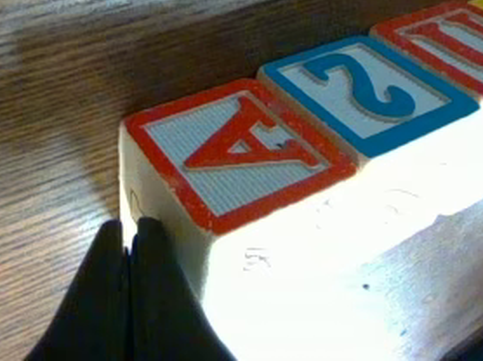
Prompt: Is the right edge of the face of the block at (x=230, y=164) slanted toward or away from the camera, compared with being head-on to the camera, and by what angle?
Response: 6° away

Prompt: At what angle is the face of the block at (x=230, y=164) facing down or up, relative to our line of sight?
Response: 46° up

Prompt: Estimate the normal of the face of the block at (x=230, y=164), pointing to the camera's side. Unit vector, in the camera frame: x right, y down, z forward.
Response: x=0.09, y=-0.70, z=-0.70

